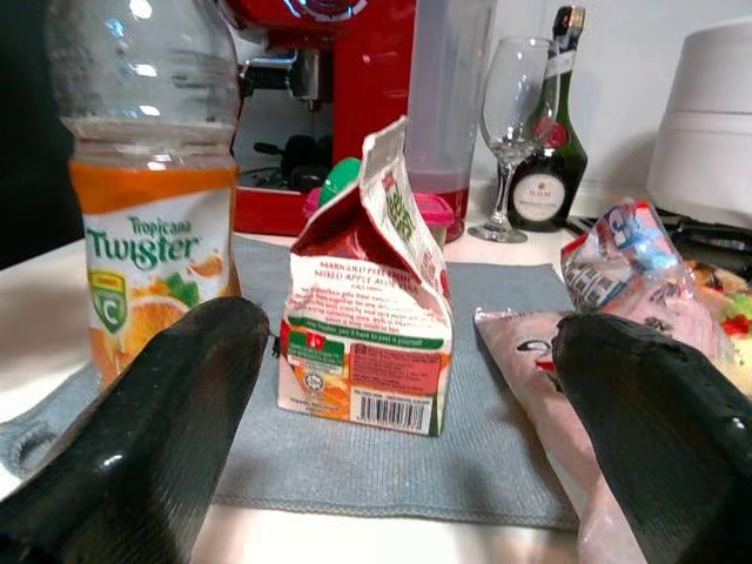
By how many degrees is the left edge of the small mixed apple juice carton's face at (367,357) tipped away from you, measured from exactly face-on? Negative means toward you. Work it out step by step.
Normal (right, down, forward): [-0.16, 0.32, -0.94]
Result: 11
